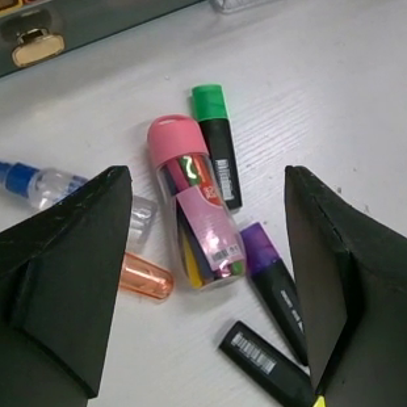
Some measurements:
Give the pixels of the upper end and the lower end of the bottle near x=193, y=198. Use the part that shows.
x=168, y=115 and x=219, y=283

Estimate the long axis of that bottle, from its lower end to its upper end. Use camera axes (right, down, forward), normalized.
x=-0.28, y=-0.91, z=0.30

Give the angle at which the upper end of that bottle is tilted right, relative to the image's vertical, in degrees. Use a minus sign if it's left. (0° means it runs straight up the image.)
-17

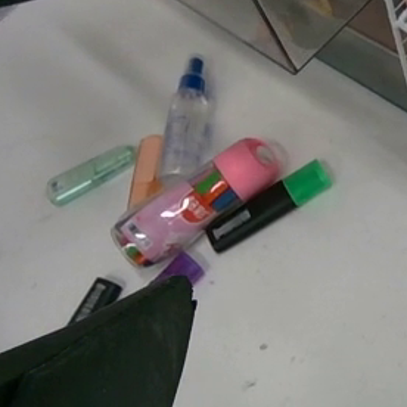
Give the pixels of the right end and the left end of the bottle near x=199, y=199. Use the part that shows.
x=272, y=149 and x=122, y=252

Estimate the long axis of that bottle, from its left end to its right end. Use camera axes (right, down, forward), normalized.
x=0.81, y=-0.58, z=-0.08

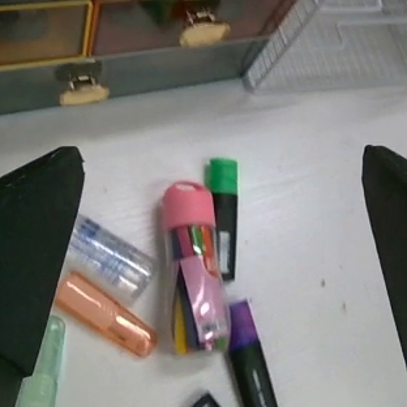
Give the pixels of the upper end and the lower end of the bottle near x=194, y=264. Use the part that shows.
x=186, y=180 and x=202, y=355

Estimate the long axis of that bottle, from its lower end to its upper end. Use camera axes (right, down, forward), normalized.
x=-0.10, y=-0.94, z=0.33

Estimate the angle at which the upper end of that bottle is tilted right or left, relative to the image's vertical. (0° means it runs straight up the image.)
5° left

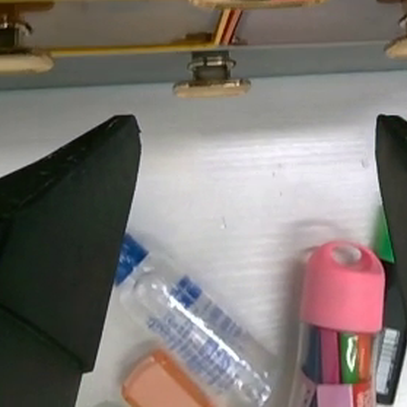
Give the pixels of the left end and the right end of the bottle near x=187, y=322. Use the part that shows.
x=112, y=249 and x=268, y=399

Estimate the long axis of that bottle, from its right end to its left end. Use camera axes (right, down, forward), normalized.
x=-0.72, y=-0.69, z=-0.04

